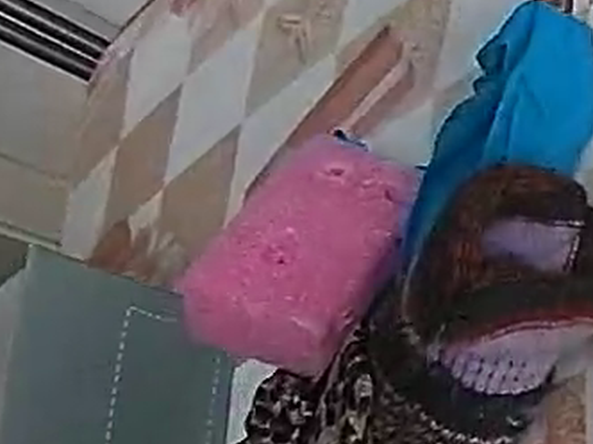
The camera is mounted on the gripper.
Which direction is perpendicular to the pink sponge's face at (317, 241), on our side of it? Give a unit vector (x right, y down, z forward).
(-0.01, -0.72, -0.69)
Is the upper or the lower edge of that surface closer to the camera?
The lower edge
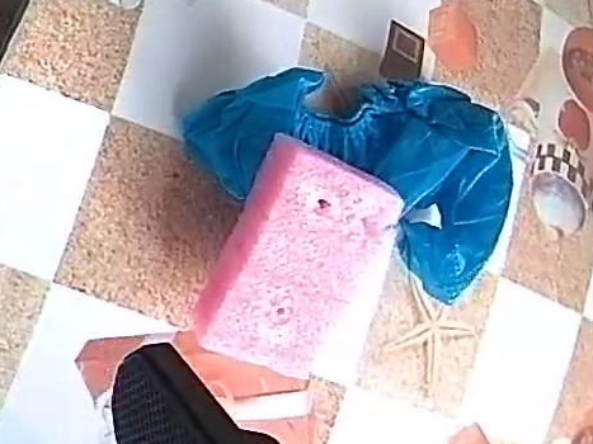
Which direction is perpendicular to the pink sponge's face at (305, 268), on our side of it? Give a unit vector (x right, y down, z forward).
(0.34, 0.40, -0.85)
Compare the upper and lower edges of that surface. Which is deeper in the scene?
The lower edge
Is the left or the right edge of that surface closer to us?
The left edge
